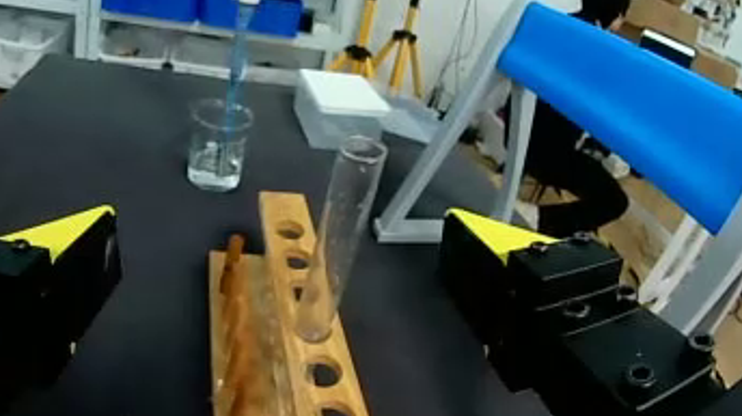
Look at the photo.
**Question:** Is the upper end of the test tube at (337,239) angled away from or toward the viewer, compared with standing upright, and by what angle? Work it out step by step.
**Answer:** Ends: upper (364,137); lower (306,340)
Axis, lower to upper (right, down, forward): (0.23, -0.78, -0.58)
Up: (0.26, -0.79, -0.55)
Result: Toward the viewer by 2 degrees.

